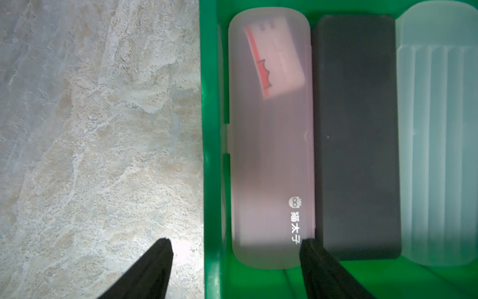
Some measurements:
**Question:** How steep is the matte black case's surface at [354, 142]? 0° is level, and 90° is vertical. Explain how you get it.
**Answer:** Normal (right, down, forward): (0.00, -0.03, -1.00)
Up: (0.02, -0.02, -1.00)
Result: 1°

